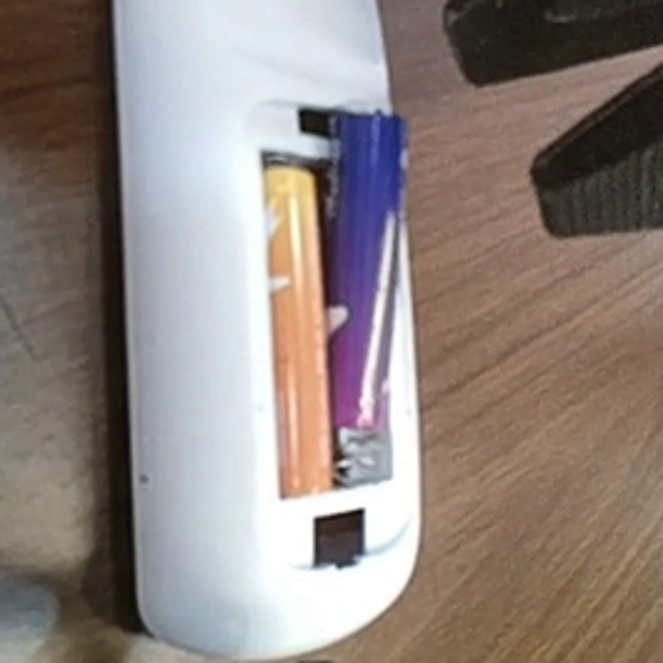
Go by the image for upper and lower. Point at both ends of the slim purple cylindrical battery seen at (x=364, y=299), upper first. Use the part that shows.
(x=366, y=114) and (x=354, y=484)
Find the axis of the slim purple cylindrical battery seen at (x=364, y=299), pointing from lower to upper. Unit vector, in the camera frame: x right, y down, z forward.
[0.04, -1.00, -0.01]
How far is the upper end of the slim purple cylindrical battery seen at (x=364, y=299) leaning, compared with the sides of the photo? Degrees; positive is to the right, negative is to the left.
2
